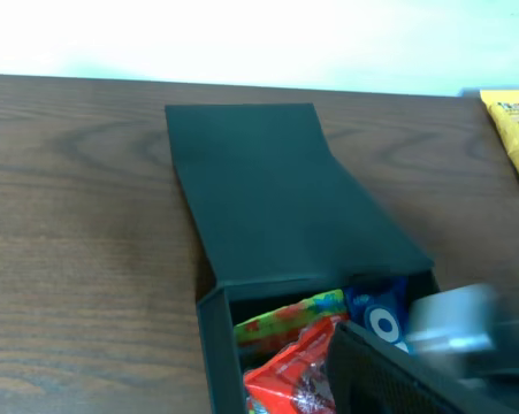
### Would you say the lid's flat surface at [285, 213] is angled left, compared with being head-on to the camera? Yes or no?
No.

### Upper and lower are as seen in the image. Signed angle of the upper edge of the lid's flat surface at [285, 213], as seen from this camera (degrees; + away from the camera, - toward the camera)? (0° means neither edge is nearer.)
50

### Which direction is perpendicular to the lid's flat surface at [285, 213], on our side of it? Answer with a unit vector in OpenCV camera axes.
x=0.24, y=-0.75, z=-0.62

